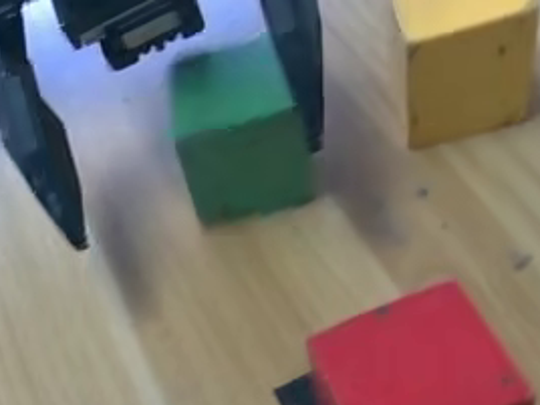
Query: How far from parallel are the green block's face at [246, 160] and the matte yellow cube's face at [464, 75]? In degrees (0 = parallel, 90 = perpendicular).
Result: 3°.
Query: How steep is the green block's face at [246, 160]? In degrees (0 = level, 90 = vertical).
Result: 89°.
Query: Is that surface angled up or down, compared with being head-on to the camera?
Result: Down.
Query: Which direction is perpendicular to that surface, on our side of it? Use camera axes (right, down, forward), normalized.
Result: x=0.15, y=0.66, z=-0.74
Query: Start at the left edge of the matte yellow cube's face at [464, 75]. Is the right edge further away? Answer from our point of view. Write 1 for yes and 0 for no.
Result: 1
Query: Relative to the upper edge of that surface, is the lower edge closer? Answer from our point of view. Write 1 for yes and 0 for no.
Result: 0
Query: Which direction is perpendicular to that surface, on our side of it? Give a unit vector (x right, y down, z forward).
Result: x=0.10, y=0.64, z=-0.76
